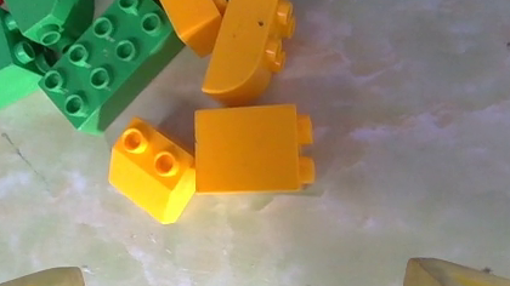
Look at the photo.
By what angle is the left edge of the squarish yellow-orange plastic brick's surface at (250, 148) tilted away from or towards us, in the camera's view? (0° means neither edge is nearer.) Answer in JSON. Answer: {"direction": "away", "degrees": 9}
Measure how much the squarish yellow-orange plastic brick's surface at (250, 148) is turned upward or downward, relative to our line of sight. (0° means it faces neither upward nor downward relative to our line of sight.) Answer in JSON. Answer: {"direction": "up", "degrees": 5}
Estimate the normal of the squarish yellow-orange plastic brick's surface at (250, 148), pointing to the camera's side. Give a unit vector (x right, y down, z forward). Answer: x=-0.15, y=-0.10, z=-0.98
